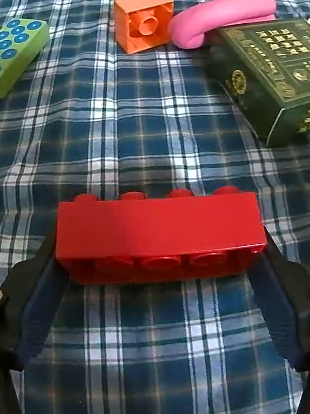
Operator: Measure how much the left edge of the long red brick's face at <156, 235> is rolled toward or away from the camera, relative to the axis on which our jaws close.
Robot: 0 deg
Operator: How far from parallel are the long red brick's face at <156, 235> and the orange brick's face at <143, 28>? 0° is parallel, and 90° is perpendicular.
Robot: 84 deg
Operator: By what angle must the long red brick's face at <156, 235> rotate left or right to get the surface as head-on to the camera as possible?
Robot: turn it left by 1 deg
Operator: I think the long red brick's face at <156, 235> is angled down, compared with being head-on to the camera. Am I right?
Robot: no
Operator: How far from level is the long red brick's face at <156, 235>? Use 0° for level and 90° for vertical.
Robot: 2 deg
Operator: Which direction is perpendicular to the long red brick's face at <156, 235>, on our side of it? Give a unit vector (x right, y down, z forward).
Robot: [0.01, -0.45, -0.89]
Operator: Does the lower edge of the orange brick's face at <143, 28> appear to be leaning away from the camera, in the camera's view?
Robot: yes
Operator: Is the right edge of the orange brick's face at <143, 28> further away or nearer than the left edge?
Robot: further away
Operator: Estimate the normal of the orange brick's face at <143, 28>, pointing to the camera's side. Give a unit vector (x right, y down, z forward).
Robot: [0.40, 0.77, -0.49]
